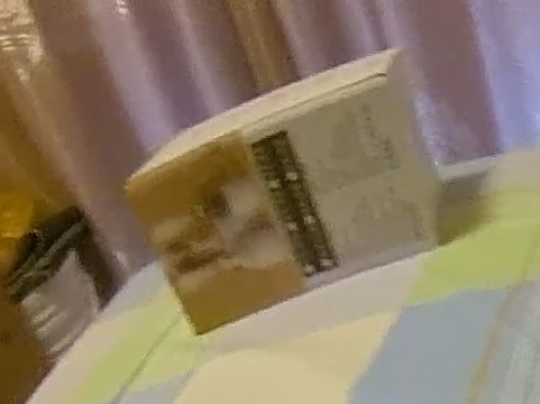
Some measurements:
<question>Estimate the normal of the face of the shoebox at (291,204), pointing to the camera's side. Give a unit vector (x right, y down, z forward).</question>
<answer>(-0.17, 0.30, -0.94)</answer>
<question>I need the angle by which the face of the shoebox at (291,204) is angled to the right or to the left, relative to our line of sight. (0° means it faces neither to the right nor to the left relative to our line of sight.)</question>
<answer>9° to the left</answer>
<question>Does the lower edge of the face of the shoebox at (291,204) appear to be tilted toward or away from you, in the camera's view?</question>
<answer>away from me</answer>
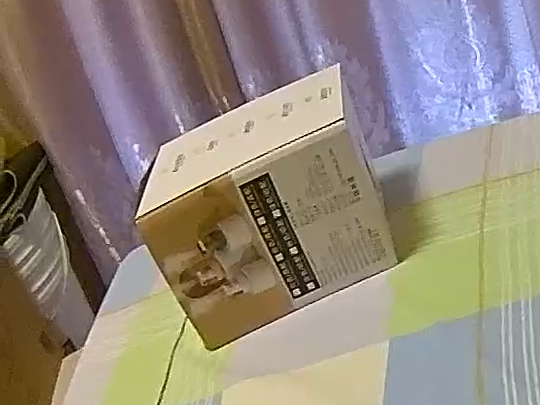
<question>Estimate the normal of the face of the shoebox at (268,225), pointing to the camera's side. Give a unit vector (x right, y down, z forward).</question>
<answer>(-0.02, 0.45, -0.89)</answer>
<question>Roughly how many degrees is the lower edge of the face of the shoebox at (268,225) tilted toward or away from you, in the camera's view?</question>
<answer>28° away from me</answer>
